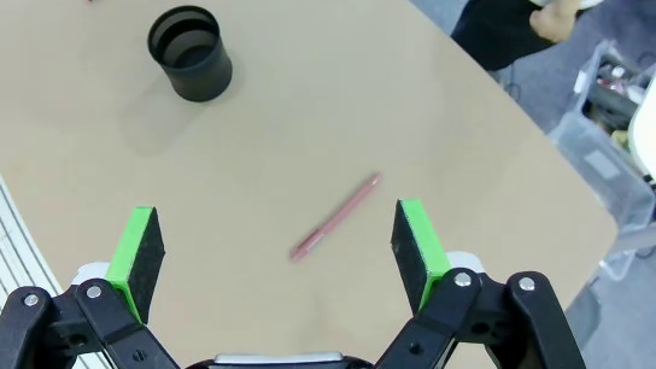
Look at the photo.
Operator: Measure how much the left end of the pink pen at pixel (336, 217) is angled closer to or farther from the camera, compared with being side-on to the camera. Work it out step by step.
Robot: Ends: left (291, 259); right (381, 174)
Axis, right to left (right, down, forward): [-0.72, 0.67, -0.17]
Result: Closer to the camera by 8 degrees
